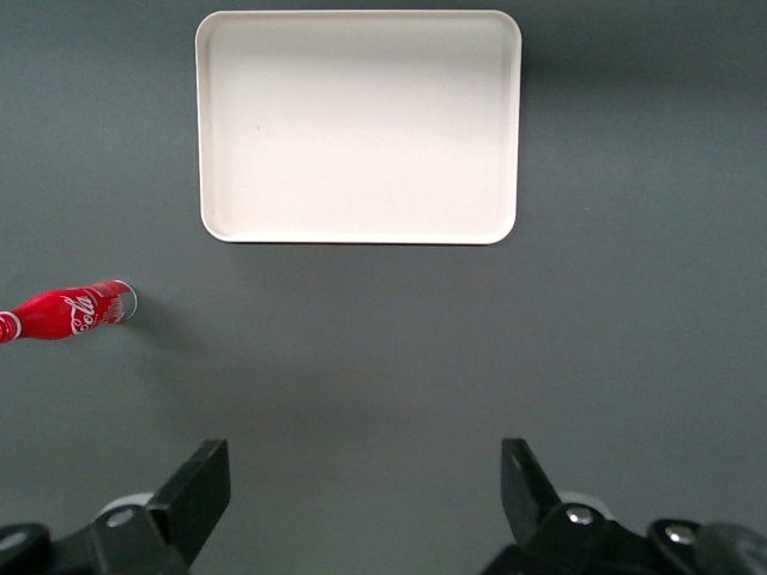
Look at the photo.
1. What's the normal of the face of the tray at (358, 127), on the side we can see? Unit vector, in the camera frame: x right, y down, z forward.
(-0.05, 0.12, -0.99)
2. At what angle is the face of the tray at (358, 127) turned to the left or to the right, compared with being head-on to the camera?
6° left
